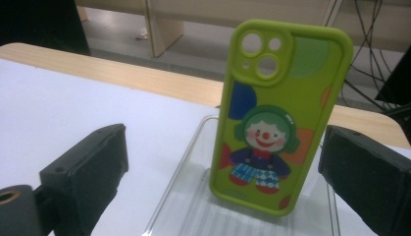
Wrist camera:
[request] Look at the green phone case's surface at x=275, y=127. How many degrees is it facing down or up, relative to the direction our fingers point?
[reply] Down by 5°.
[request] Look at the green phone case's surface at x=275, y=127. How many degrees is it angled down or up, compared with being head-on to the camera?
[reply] Down by 24°.
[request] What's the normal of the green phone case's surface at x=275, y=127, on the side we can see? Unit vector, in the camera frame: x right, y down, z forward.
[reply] x=-0.28, y=0.37, z=-0.89
